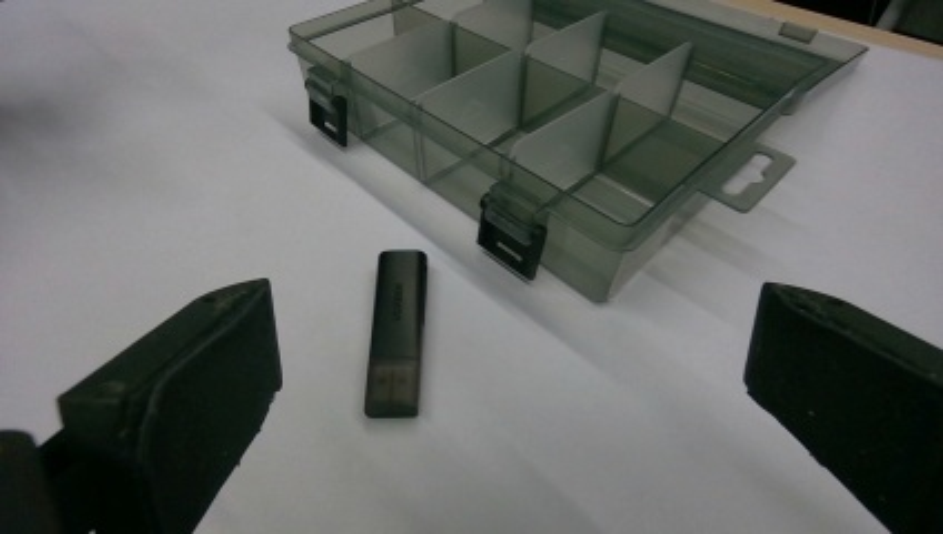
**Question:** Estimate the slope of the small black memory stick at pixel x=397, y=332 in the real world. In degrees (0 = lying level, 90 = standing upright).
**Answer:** 2°

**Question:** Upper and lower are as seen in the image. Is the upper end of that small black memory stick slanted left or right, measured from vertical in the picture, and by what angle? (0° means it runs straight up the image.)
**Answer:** 4° right

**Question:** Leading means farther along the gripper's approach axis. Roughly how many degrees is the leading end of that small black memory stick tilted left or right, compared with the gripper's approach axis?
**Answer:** 2° left

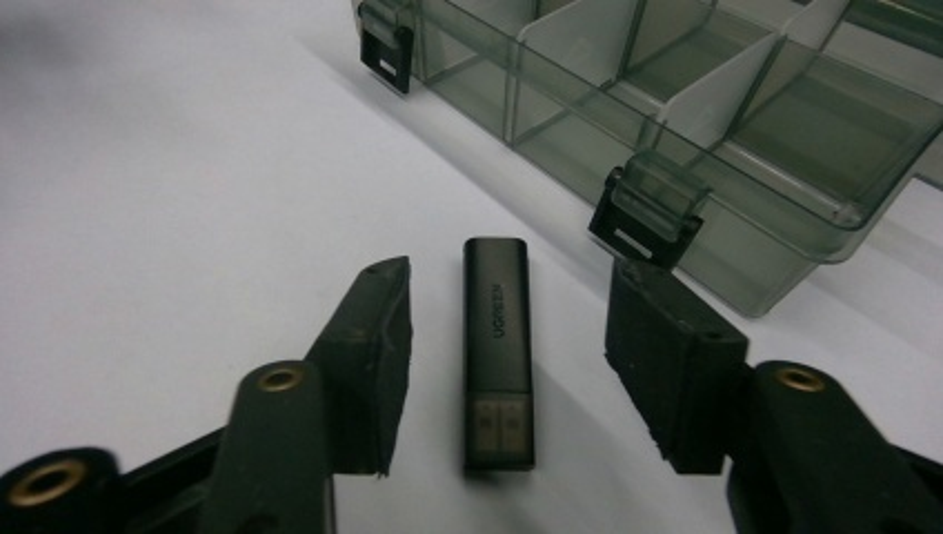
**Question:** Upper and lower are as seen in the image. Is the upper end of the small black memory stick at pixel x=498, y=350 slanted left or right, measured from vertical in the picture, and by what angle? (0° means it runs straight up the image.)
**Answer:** 1° left

